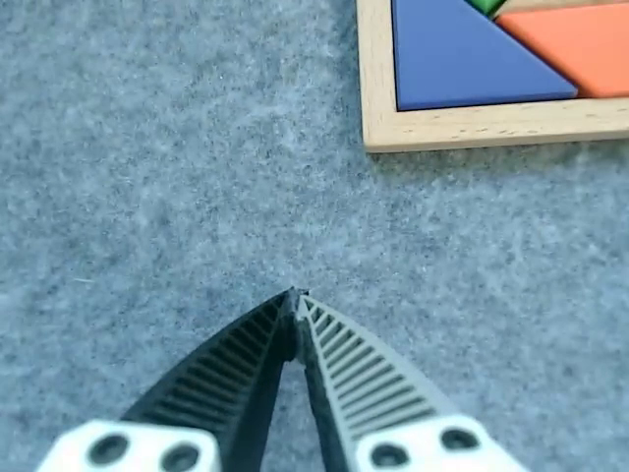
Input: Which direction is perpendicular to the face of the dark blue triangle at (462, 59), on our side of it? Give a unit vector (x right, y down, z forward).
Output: [-0.14, -0.06, -0.99]
